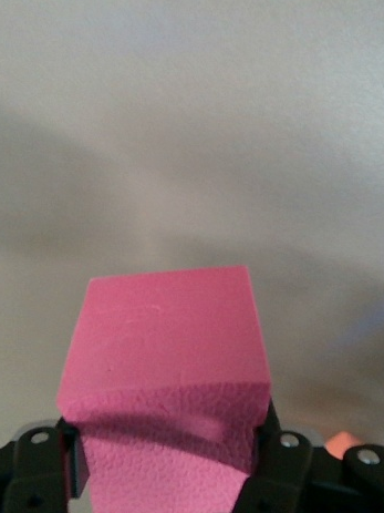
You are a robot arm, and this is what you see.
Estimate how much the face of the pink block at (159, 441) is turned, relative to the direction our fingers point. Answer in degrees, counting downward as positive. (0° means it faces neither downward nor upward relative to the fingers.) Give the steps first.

Normal (right, down, forward): (0.00, 0.44, -0.90)
Fingers: (0.03, -0.10, 0.99)
Result: 21

